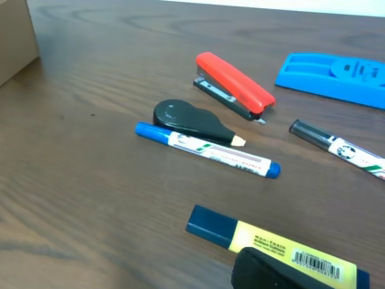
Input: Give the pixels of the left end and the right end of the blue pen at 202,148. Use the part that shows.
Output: 135,127 and 279,172
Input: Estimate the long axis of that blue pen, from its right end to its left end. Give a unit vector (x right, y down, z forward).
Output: x=-0.94, y=-0.31, z=0.15
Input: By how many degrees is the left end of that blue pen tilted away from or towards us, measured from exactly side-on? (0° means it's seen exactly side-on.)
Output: Away by 7°
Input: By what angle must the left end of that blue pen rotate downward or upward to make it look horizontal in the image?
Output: Turn it down by 17°
